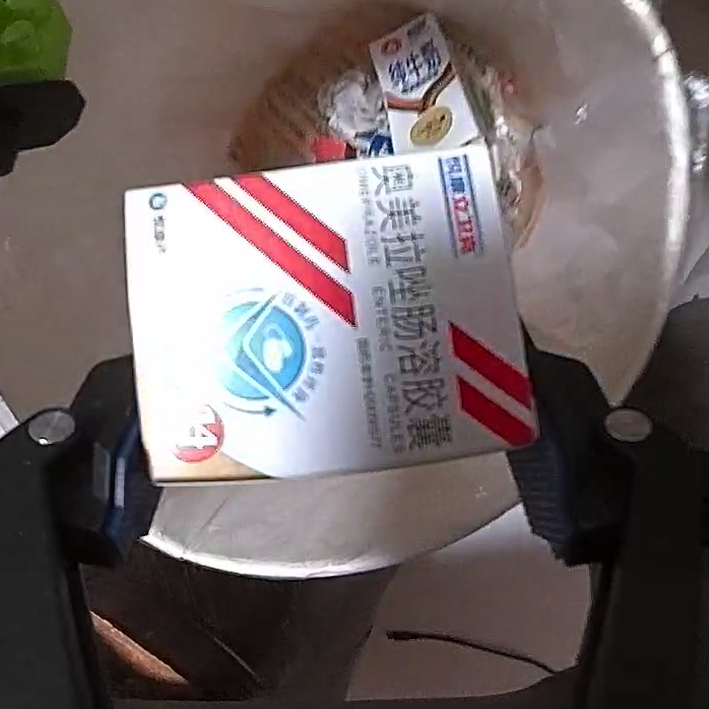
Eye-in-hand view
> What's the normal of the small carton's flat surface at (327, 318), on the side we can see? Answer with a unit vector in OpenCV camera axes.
x=-0.04, y=-0.03, z=-1.00
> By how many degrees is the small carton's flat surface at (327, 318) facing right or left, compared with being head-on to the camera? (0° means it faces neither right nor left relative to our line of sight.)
left by 5 degrees
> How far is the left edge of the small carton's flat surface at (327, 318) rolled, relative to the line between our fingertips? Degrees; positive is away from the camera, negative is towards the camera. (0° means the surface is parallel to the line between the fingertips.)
4
